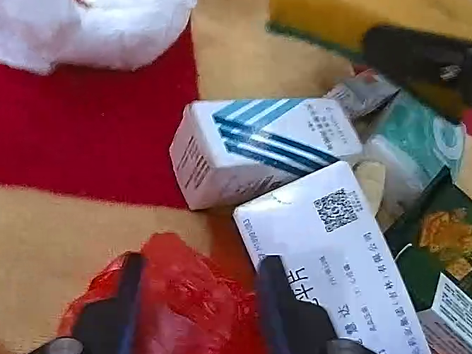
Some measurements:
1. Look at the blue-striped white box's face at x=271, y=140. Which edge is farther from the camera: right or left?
Right
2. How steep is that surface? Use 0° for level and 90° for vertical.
2 deg
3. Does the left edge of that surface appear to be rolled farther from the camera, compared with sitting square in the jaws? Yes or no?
No
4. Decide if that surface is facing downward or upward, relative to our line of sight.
Up
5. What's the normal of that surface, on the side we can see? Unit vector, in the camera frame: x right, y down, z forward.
[0.42, -0.46, -0.78]
